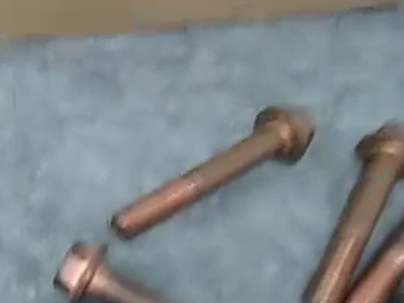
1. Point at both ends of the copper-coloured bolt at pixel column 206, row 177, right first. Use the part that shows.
column 310, row 118 and column 114, row 230
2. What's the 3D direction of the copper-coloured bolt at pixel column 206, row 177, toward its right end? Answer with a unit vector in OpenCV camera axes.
[0.73, -0.40, 0.56]
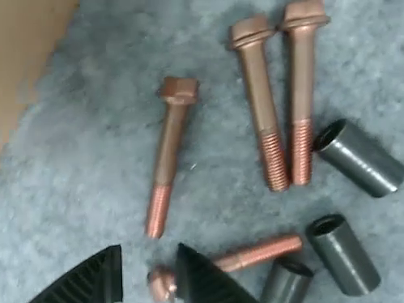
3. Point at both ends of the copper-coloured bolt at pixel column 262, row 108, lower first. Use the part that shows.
column 280, row 191 and column 243, row 19
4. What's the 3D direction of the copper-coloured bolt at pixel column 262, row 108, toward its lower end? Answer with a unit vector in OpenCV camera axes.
[0.26, 0.95, 0.19]
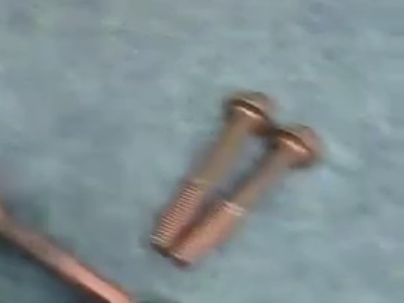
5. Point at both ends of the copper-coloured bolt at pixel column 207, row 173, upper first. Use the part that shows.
column 263, row 94 and column 154, row 248
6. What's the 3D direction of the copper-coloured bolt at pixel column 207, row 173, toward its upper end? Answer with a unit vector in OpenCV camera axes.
[0.49, -0.73, 0.48]
